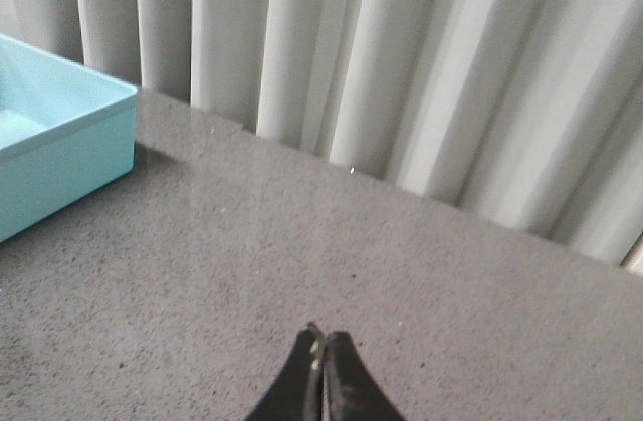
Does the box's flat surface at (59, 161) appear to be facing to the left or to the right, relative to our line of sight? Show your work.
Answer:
Normal (right, down, forward): [0.88, 0.43, -0.20]
Result: To the right
